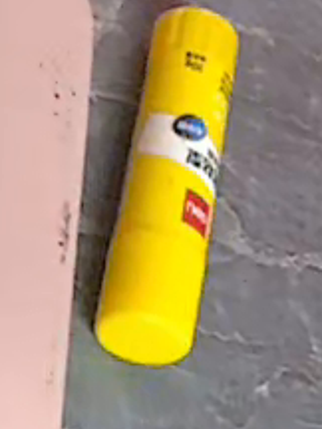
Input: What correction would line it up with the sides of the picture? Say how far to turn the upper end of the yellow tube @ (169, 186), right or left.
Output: Turn it left by 11°.
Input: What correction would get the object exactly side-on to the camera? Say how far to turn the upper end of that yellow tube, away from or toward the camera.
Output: Turn it toward the camera by 33°.
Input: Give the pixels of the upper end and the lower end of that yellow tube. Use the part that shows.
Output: (202, 8) and (136, 363)
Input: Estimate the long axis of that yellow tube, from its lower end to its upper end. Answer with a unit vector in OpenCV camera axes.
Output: (0.17, -0.84, 0.52)
